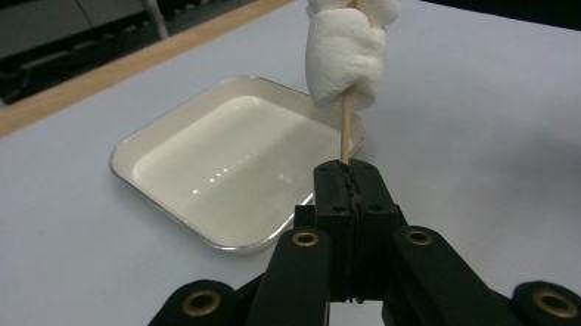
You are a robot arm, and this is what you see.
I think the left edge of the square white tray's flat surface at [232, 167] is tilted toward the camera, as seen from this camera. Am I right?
no
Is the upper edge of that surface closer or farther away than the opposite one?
farther away
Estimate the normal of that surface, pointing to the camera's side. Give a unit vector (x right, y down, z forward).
(-0.08, -0.71, -0.70)
